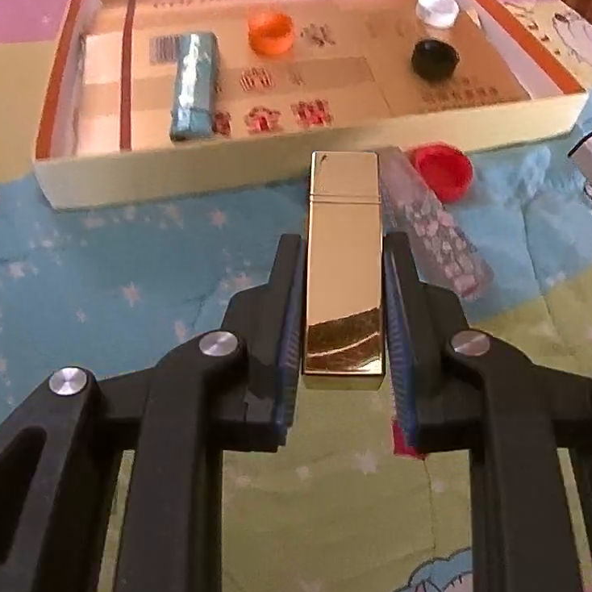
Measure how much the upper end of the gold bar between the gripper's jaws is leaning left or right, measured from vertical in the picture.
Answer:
1° right
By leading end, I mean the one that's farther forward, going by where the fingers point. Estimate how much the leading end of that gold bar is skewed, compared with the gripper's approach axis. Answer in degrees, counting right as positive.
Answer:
1
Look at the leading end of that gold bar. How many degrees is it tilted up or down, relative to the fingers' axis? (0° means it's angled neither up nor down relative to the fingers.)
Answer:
35° up
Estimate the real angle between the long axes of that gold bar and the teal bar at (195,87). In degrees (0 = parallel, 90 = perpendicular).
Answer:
12°
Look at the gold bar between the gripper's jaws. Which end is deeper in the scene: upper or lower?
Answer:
upper
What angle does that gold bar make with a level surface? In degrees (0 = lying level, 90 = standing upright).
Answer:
8°
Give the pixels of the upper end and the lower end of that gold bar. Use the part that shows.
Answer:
(344,151) and (342,389)
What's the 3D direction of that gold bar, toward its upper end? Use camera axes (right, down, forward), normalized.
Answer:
(0.06, -0.94, 0.34)
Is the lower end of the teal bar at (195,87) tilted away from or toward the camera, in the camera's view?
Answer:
toward
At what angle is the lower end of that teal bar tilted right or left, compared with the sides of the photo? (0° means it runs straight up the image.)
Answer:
3° left
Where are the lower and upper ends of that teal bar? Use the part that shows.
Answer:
(192,142) and (198,31)
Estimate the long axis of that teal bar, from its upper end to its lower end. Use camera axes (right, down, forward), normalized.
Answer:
(0.13, 0.90, -0.41)
